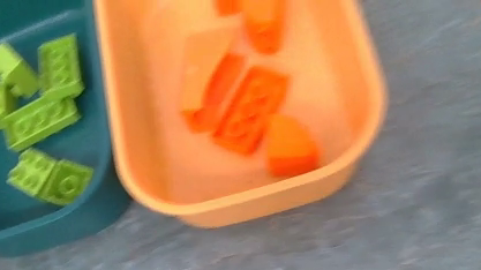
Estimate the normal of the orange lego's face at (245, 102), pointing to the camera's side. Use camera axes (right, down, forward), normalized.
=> (-0.14, -0.47, -0.87)
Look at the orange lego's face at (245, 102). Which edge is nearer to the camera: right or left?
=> the right edge
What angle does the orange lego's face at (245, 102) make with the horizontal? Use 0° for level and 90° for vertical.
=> 4 degrees
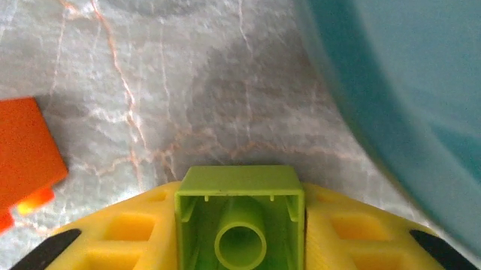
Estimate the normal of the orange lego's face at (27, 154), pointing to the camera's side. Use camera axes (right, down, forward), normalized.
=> (0.93, -0.36, -0.11)
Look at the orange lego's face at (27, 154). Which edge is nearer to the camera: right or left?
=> the left edge
